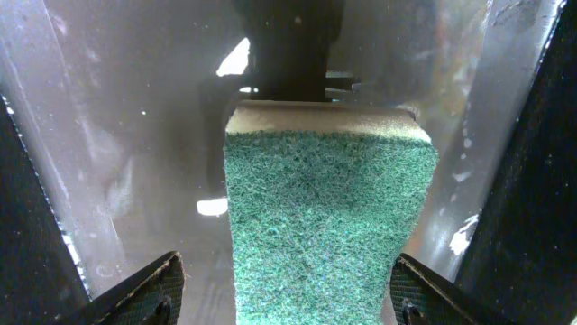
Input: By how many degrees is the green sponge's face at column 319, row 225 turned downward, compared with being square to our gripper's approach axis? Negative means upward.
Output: 3
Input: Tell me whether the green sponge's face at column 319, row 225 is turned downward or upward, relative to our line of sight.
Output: Down
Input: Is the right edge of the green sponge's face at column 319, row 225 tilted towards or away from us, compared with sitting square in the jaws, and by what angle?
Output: 0 degrees
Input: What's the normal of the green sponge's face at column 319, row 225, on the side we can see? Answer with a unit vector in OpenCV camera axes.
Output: [0.00, 0.46, -0.89]
